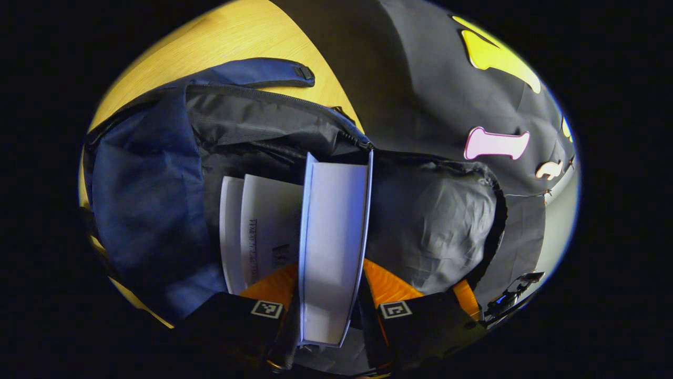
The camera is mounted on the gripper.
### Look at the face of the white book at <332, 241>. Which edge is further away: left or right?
the left edge

